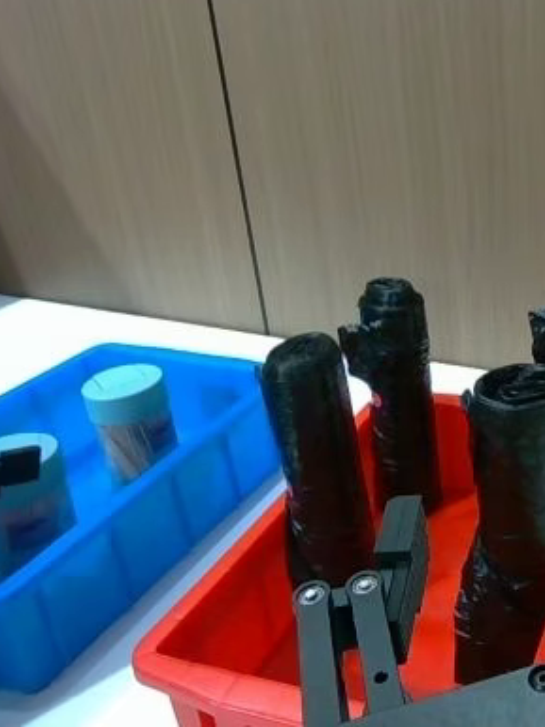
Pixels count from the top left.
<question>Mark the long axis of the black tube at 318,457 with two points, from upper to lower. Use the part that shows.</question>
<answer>300,335 and 337,586</answer>
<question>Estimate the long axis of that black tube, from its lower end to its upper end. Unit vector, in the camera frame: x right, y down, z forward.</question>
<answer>(-0.15, -0.91, -0.39)</answer>
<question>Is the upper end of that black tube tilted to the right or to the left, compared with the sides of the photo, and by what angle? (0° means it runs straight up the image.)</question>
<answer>Left by 8°.</answer>
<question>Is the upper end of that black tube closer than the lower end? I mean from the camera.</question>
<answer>Yes.</answer>
